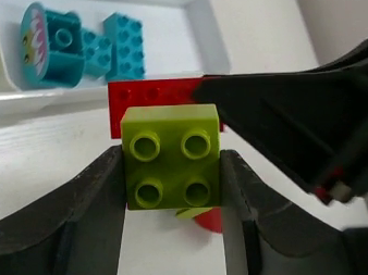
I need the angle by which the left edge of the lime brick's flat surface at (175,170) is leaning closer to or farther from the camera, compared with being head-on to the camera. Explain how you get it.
Normal (right, down, forward): x=-0.02, y=0.17, z=-0.98
Result: farther by 2°
